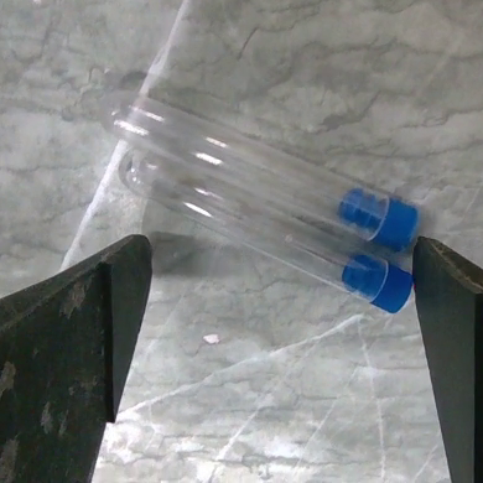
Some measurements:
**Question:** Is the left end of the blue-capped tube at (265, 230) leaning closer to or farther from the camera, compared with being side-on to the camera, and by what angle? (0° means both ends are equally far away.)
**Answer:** closer to the camera by 7 degrees

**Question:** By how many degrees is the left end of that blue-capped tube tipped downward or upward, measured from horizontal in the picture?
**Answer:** upward by 25 degrees

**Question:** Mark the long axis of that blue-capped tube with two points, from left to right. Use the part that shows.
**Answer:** (120, 162) and (409, 296)

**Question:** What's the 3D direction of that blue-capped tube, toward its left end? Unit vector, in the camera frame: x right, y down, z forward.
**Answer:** [-0.90, -0.42, -0.08]

